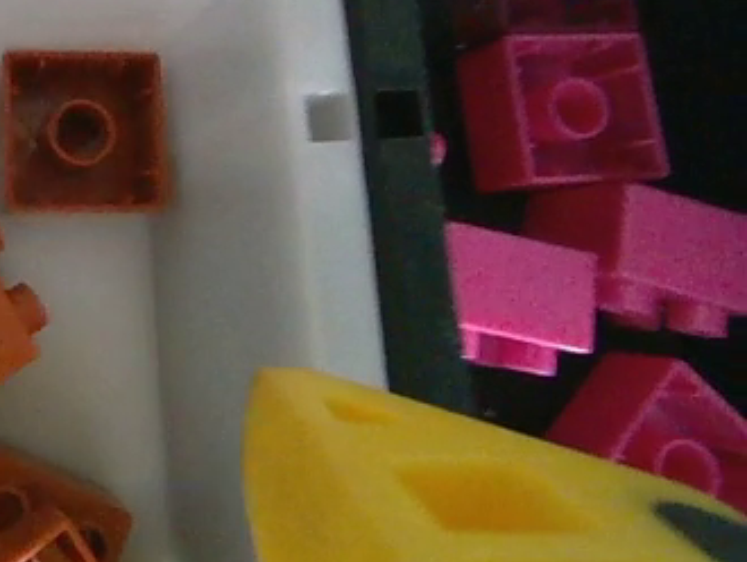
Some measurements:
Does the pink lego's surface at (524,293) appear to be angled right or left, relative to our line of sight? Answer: Right.
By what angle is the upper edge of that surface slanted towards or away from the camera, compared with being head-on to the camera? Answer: 1 degree away.
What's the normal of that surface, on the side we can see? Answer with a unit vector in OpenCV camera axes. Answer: [0.47, -0.01, -0.88]
